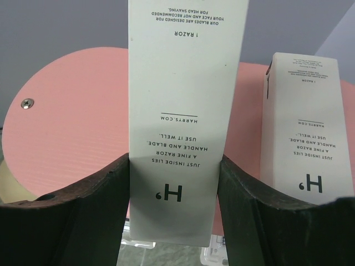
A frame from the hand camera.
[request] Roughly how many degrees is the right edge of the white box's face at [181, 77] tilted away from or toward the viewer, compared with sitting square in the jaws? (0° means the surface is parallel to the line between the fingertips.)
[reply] toward by 3 deg
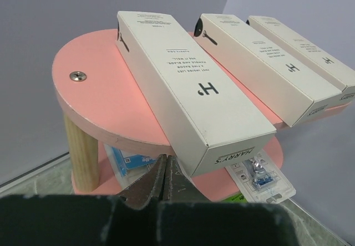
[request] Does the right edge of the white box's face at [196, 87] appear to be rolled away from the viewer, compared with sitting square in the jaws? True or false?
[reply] true
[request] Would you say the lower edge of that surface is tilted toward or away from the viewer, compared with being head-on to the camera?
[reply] toward
